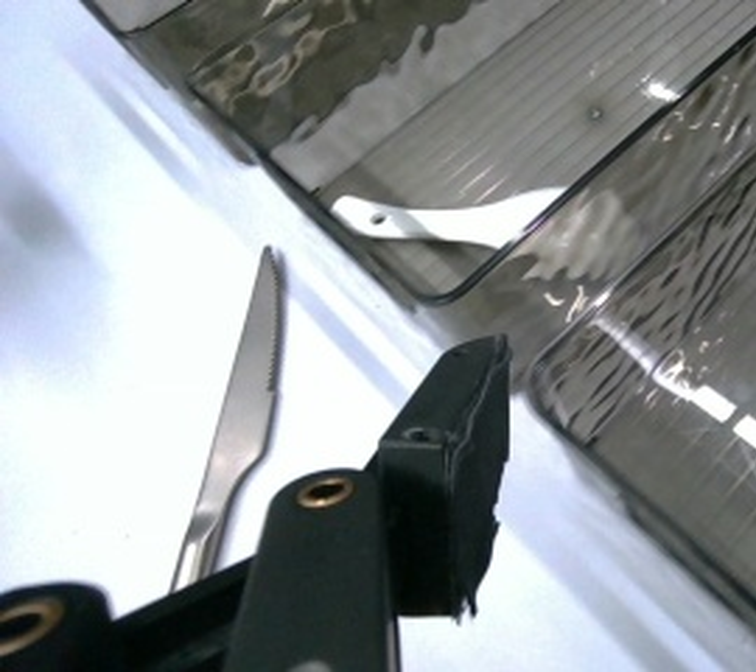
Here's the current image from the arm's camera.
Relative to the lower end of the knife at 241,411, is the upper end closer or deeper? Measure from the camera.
deeper
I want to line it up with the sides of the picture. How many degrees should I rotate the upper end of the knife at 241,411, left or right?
turn it 15° left
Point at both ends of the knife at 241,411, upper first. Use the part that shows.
284,251 and 193,590
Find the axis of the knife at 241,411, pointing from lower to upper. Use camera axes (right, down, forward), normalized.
(0.16, -0.91, 0.39)
